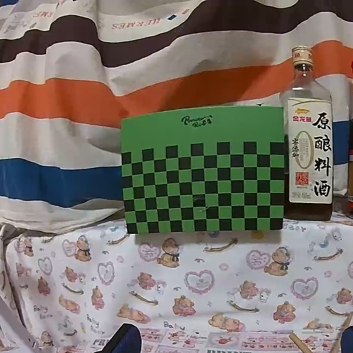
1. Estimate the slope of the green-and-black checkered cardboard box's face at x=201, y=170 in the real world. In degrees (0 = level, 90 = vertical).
86°
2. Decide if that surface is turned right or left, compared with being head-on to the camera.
left
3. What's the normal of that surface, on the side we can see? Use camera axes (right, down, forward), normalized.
[-0.25, 0.03, -0.97]
